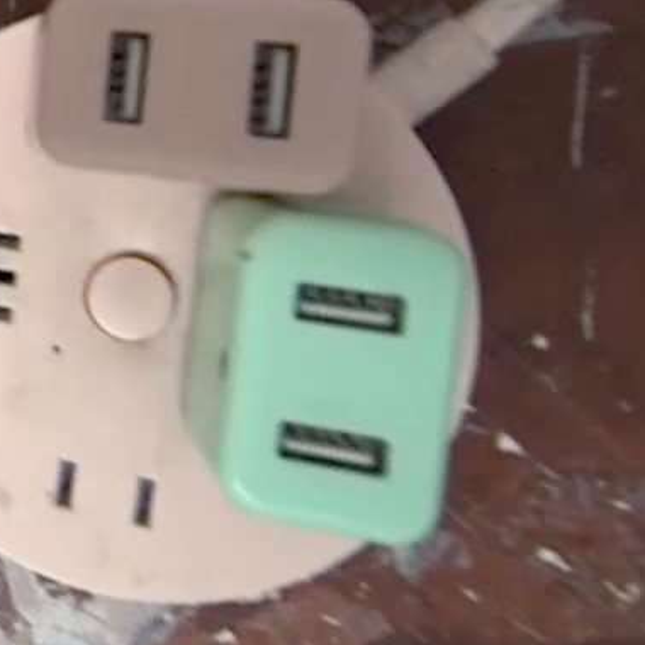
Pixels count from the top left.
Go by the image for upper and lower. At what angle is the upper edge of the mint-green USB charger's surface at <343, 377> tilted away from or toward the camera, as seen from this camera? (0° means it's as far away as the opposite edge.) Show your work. Normal (right, down, forward): (0.16, 0.14, -0.98)
Result: toward by 10 deg
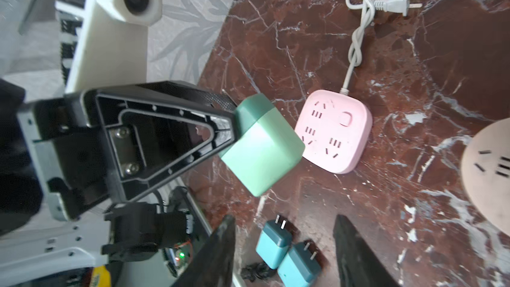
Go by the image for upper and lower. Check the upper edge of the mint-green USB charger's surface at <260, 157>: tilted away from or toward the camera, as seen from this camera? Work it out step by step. Normal (right, down, forward): (-0.37, 0.36, -0.86)
Result: toward
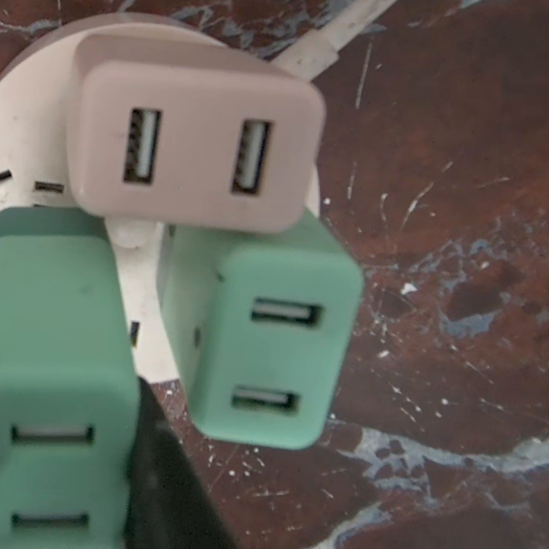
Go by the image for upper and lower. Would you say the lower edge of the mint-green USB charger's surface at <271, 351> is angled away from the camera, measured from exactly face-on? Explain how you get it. Normal (right, down, forward): (0.30, 0.51, -0.80)
Result: yes
